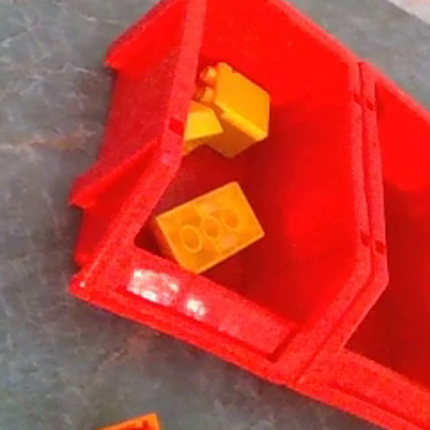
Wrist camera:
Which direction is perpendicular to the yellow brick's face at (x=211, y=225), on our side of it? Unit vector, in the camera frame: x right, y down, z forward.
[0.58, -0.31, -0.75]
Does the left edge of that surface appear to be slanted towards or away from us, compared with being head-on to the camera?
Towards.
